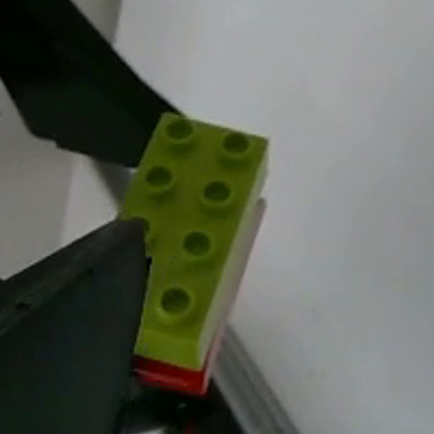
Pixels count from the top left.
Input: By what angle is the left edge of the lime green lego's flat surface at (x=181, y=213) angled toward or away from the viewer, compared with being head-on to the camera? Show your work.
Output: Normal (right, down, forward): x=-0.06, y=-0.50, z=-0.87
Result: 6 deg away
